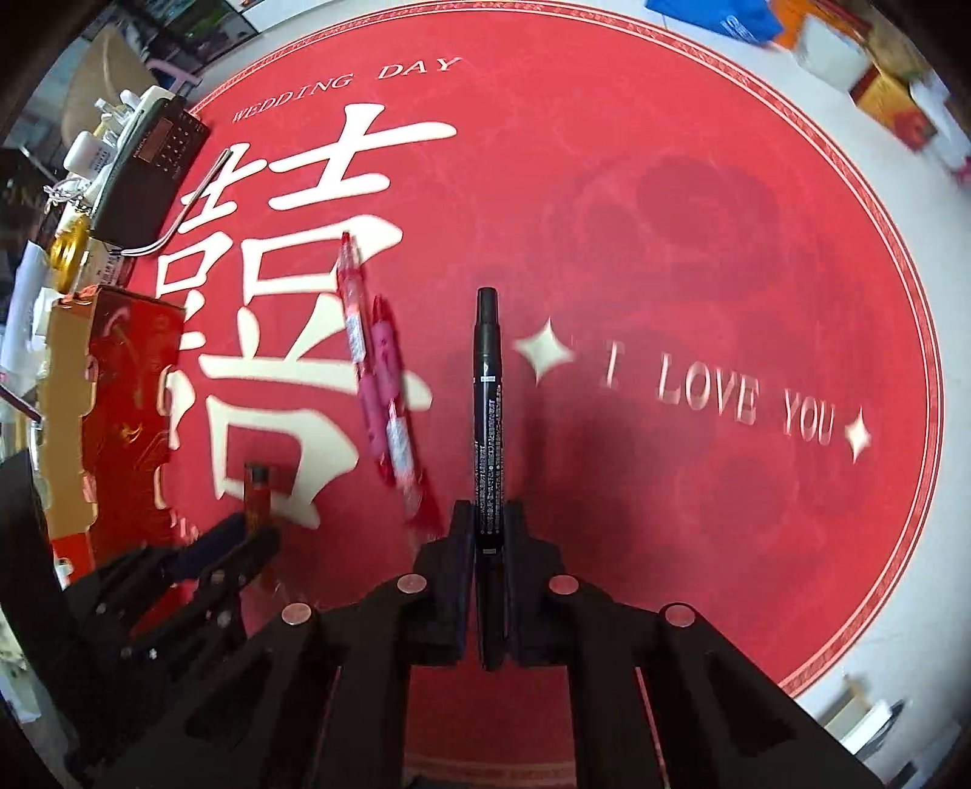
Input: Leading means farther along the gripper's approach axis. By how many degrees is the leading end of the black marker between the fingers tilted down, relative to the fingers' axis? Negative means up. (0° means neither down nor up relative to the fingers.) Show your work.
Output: Ends: upper (x=485, y=287); lower (x=493, y=670)
Axis, lower to upper (right, down, forward): (-0.02, -0.99, 0.13)
Fingers: (0.01, -0.21, 0.98)
Result: -71
